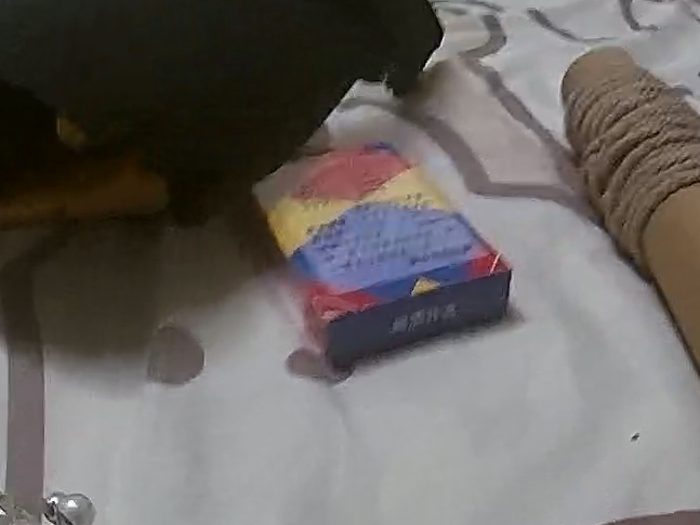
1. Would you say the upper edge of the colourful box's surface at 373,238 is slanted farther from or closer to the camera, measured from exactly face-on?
Farther.
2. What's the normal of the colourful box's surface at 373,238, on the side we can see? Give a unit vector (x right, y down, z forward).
x=0.00, y=-0.79, z=-0.61
